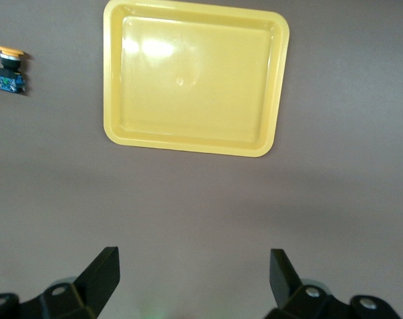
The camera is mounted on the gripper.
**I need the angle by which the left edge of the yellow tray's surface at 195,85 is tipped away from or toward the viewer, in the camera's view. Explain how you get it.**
Normal (right, down, forward): x=-0.04, y=0.24, z=-0.97
Result: 4 deg away from the viewer

